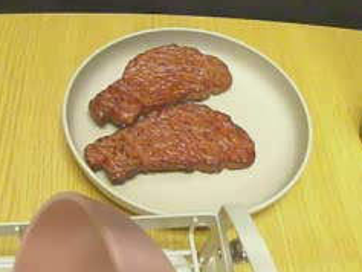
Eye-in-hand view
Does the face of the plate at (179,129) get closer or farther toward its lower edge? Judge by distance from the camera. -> closer
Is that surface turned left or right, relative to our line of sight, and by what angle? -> right by 14 degrees
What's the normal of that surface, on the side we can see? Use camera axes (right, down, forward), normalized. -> x=0.20, y=-0.56, z=-0.80
